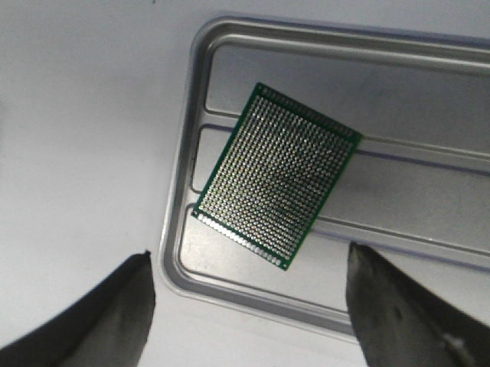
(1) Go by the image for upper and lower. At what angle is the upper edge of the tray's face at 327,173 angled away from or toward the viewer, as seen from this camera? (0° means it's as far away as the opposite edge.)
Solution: toward by 2°
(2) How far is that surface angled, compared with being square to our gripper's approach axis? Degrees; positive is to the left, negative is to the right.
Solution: 11
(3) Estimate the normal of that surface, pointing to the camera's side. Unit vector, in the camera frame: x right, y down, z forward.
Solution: x=-0.20, y=0.06, z=-0.98
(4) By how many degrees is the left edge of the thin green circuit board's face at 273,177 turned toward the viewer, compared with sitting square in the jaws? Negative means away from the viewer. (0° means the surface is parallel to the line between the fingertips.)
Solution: -11
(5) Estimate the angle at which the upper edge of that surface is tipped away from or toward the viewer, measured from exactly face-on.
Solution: toward by 3°
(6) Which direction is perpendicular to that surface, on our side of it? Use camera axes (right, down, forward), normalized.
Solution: x=-0.21, y=0.06, z=-0.98
